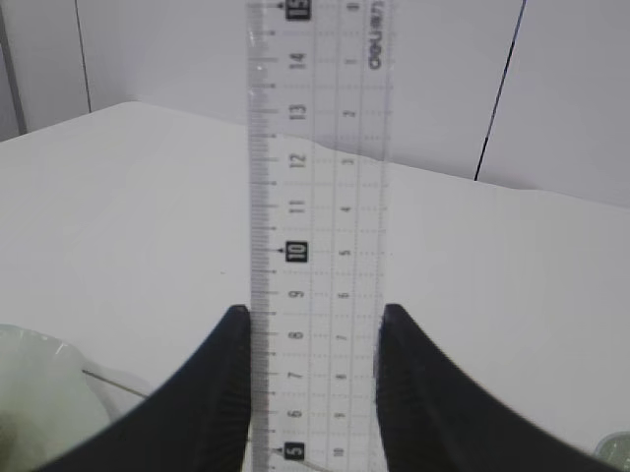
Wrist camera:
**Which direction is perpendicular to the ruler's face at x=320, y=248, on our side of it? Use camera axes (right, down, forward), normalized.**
x=0.02, y=0.23, z=-0.97

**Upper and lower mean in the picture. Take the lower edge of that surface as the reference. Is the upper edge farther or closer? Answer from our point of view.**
closer

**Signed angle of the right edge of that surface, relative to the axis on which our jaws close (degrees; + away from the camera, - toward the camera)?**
0

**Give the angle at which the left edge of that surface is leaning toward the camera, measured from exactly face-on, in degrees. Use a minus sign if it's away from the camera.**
2

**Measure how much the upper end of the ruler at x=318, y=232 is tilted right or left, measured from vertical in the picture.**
0 degrees

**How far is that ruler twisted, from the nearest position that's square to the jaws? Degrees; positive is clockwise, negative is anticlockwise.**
0

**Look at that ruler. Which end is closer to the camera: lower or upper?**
the upper end

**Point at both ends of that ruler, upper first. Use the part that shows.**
x=318, y=0 and x=318, y=471

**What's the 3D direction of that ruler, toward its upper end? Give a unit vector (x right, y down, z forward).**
x=0.00, y=-0.97, z=-0.22

